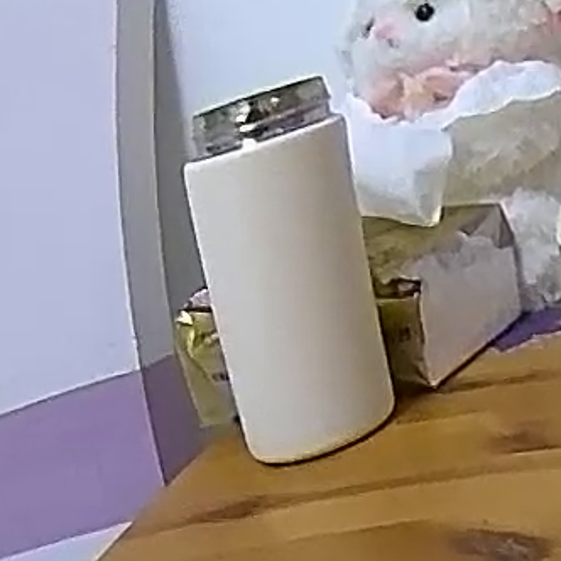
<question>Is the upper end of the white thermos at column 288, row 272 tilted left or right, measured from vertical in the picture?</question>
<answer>Left.</answer>
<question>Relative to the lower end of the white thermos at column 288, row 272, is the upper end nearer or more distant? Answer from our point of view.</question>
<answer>Nearer.</answer>
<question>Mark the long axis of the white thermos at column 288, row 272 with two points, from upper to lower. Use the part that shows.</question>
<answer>column 257, row 91 and column 329, row 454</answer>
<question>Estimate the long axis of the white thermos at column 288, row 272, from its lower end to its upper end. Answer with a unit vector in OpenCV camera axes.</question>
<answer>[-0.26, -0.94, -0.20]</answer>
